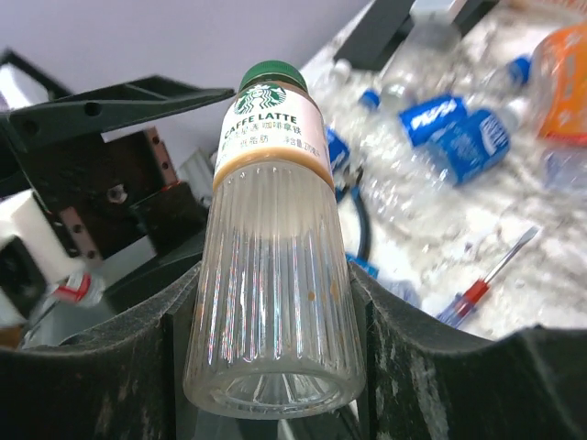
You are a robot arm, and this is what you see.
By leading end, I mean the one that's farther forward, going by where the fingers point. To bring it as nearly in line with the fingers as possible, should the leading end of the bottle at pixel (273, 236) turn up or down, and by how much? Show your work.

Ends: upper (271, 61); lower (276, 418)
Axis, lower to upper (right, down, forward): [-0.04, -0.79, 0.62]
Fingers: [0.00, -0.76, 0.65]
Result: turn it down by 3°

